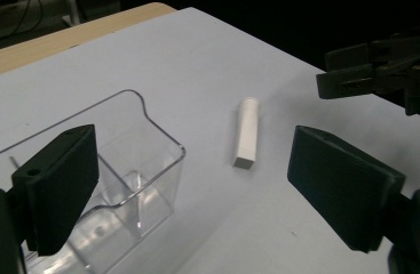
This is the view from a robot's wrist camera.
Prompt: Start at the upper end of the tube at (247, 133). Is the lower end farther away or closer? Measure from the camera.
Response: Closer.

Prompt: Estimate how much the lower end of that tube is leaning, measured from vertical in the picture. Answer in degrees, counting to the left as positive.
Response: 3

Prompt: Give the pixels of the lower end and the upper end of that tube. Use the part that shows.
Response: (245, 169) and (249, 97)

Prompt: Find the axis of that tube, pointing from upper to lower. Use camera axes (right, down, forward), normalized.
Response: x=-0.13, y=0.78, z=-0.61

